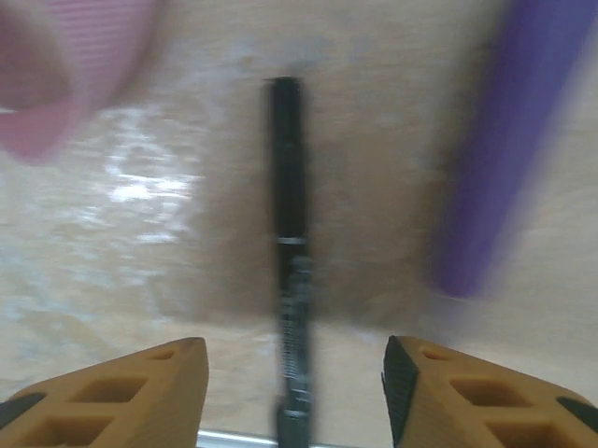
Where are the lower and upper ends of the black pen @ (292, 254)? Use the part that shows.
(298, 447) and (286, 76)
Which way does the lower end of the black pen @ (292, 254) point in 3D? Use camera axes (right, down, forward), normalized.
[0.02, 0.92, 0.39]
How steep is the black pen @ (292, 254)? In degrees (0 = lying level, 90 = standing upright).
2°
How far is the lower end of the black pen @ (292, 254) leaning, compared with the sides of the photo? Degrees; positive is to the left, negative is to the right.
-2
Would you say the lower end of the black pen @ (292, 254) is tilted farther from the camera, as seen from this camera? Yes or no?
yes
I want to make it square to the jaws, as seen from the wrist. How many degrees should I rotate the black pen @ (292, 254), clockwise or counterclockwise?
turn it CW by 1°
